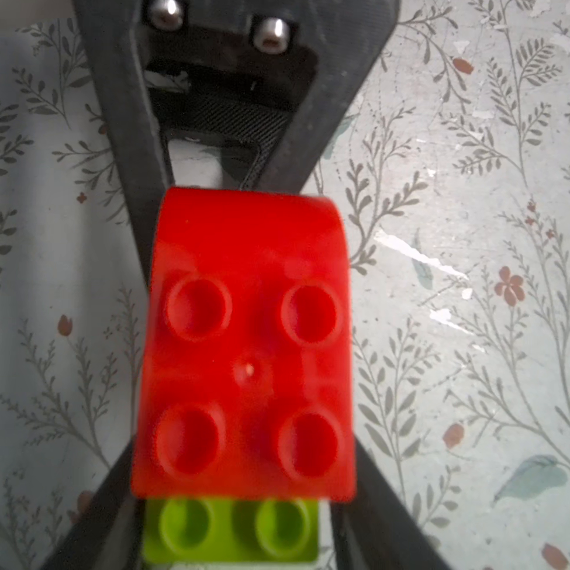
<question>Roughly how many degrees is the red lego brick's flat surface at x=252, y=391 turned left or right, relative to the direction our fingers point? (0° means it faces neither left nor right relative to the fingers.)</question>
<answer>Right by 1°</answer>
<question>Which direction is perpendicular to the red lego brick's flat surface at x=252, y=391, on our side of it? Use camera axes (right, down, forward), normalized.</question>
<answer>x=0.12, y=-0.05, z=-0.99</answer>
